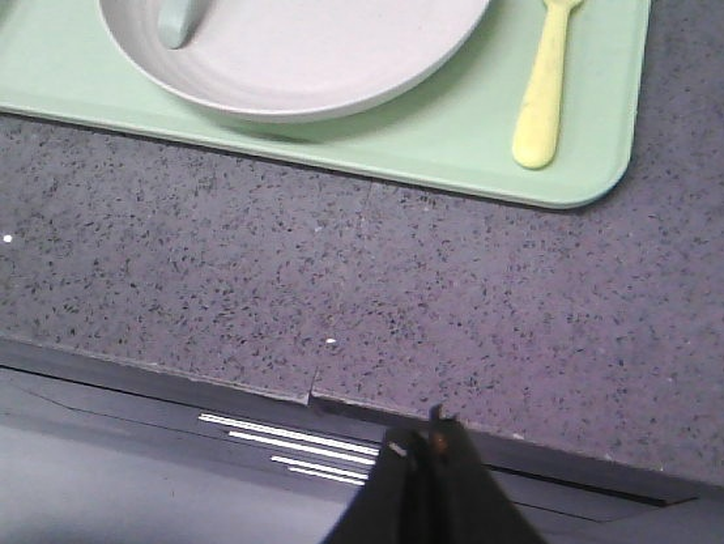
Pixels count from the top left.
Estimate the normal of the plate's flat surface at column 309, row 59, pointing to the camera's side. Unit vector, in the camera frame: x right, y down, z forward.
x=-0.12, y=-0.42, z=-0.90

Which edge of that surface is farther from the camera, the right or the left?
the left edge

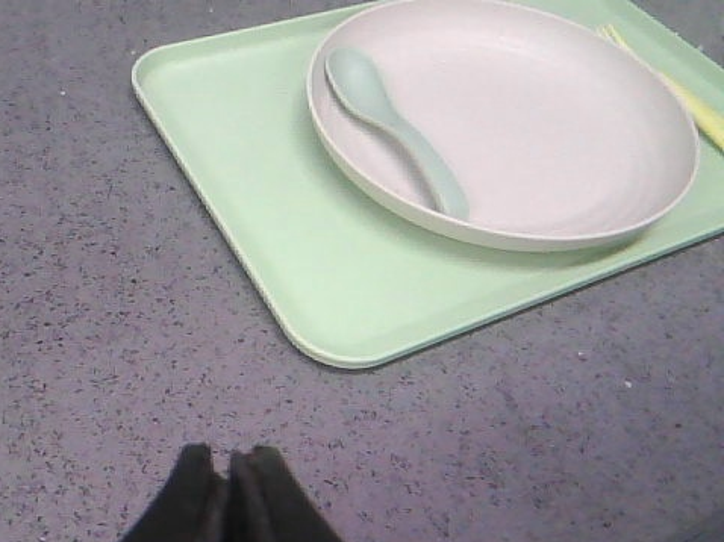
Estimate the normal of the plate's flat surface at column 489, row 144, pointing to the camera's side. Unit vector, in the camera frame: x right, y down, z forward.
x=0.17, y=-0.67, z=-0.72

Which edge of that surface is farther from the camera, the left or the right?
the right edge

